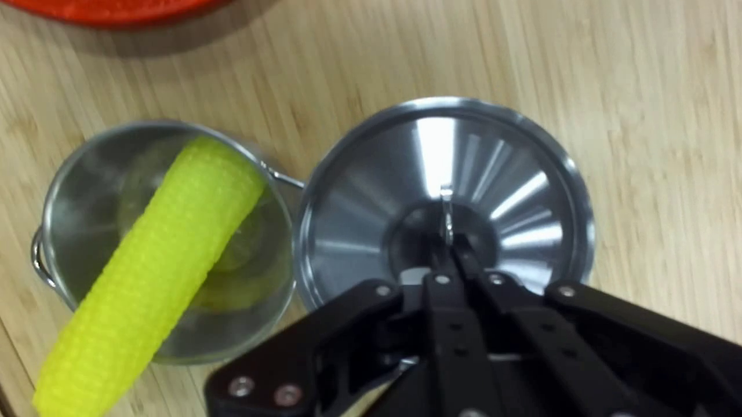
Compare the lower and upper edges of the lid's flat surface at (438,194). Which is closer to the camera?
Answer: Upper
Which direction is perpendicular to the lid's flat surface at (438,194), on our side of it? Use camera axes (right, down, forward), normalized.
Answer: [-0.05, 0.18, -0.98]
